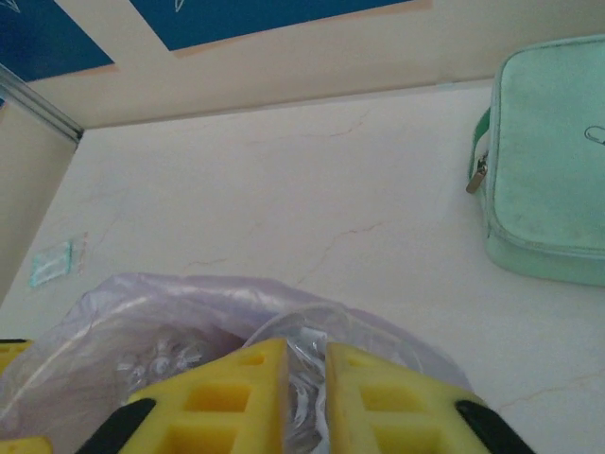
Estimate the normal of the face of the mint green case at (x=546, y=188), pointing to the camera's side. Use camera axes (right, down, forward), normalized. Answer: (-0.31, -0.44, -0.84)
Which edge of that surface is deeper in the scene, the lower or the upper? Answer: the upper edge
